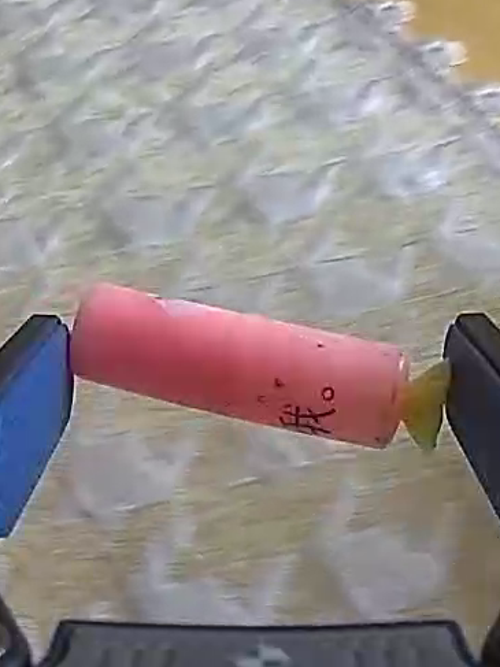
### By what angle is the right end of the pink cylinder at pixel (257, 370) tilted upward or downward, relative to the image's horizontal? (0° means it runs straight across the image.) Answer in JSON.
{"direction": "down", "degrees": 14}

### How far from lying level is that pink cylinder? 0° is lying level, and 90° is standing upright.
1 degree.

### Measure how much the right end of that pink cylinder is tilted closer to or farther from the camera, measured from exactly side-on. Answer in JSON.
{"direction": "closer", "degrees": 7}

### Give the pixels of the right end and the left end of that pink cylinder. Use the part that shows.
(442, 412) and (72, 322)

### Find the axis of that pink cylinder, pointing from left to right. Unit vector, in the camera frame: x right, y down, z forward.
(0.96, 0.24, -0.13)

